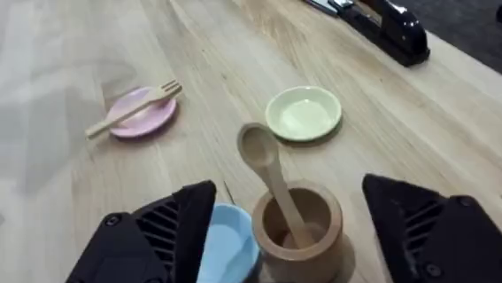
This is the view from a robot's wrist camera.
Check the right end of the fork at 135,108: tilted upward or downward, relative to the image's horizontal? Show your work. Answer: Ends: right 178,82; left 87,136
Result: upward
